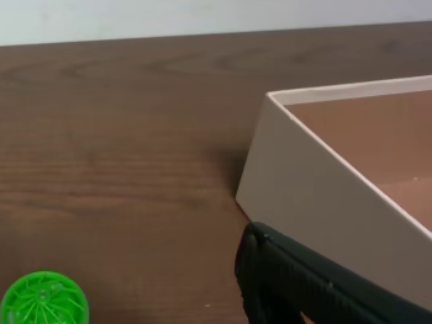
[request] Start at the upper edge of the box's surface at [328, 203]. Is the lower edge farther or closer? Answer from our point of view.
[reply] farther
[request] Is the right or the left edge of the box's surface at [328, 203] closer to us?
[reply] right
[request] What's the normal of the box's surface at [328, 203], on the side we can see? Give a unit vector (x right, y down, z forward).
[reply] (-0.89, 0.14, -0.42)
